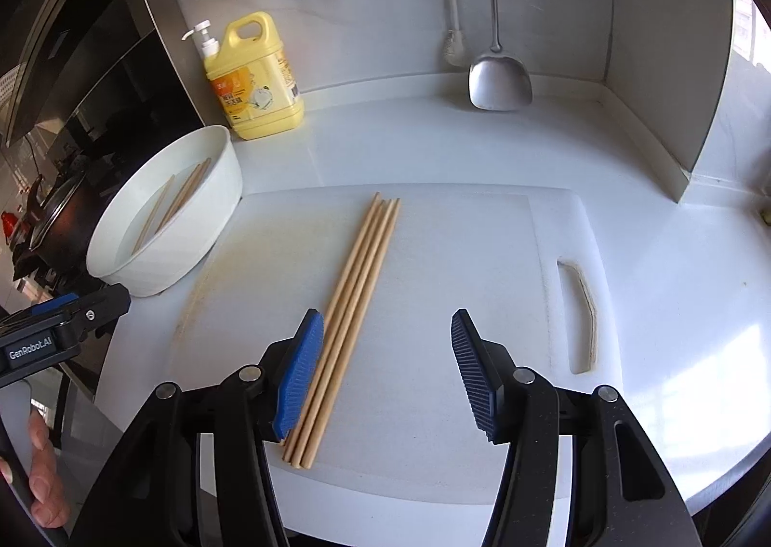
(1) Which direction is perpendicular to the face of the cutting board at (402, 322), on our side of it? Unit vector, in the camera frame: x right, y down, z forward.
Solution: x=-0.18, y=-0.53, z=-0.83
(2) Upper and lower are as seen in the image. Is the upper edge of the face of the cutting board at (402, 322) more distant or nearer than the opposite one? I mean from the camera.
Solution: More distant.
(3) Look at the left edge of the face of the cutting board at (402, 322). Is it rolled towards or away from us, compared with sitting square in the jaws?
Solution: Away from us.
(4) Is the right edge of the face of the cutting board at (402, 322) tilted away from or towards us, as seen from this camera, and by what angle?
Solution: 8 degrees towards us.
